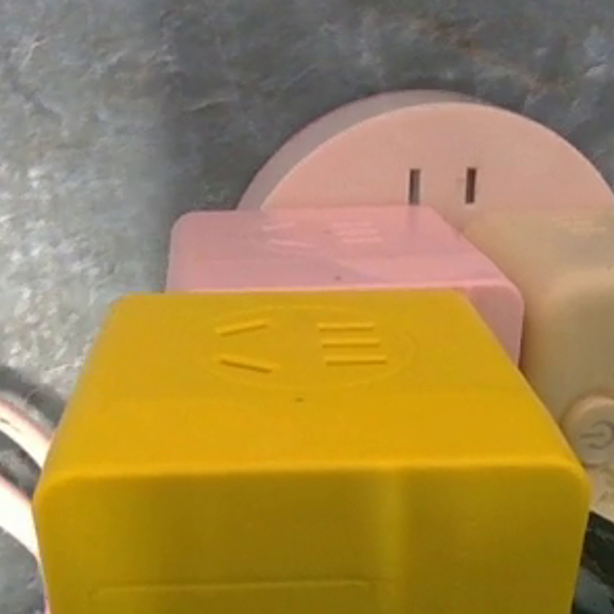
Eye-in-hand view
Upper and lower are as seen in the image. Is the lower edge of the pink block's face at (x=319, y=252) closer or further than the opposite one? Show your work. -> Normal (right, down, forward): x=-0.04, y=-0.95, z=-0.32
Result: closer
